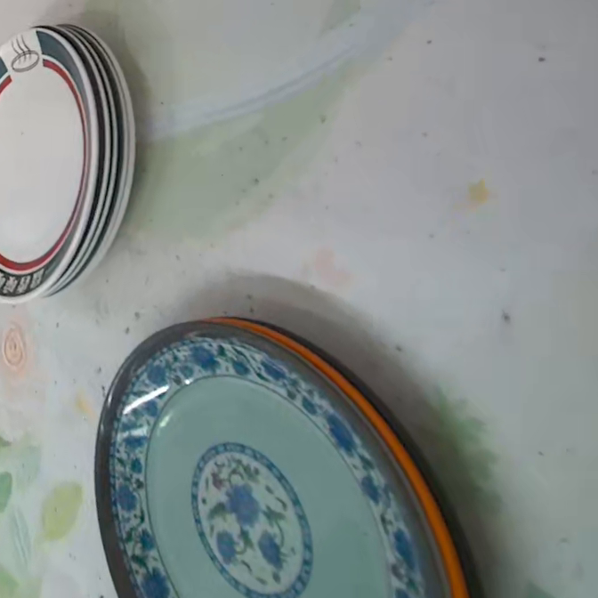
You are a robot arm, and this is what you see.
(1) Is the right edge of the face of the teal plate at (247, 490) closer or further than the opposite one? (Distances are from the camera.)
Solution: closer
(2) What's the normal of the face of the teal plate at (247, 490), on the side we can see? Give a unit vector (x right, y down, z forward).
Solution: x=-0.57, y=-0.03, z=-0.82
